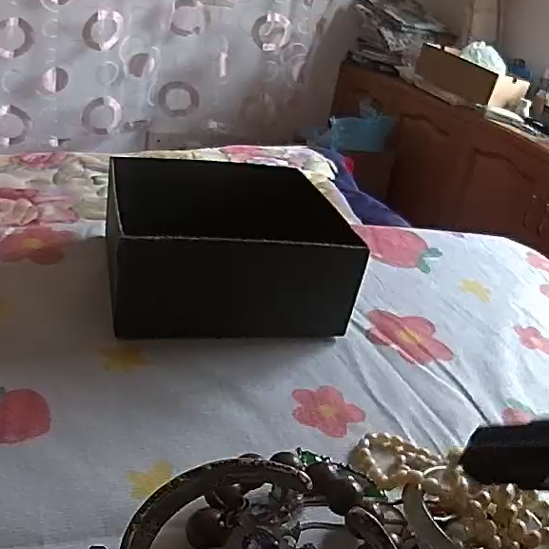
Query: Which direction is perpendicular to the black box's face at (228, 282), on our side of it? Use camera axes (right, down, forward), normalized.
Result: [0.27, 0.50, -0.82]
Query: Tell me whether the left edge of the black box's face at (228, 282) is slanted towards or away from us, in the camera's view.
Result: towards us
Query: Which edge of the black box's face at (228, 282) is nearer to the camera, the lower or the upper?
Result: the upper edge
